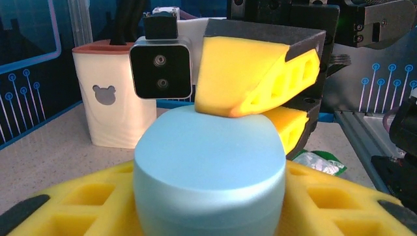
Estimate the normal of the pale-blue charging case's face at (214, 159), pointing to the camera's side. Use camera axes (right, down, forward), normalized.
x=0.02, y=-0.89, z=-0.45
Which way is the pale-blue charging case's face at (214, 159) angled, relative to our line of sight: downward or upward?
Up.
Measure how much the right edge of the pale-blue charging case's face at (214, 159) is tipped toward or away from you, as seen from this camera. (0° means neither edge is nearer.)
3° away.
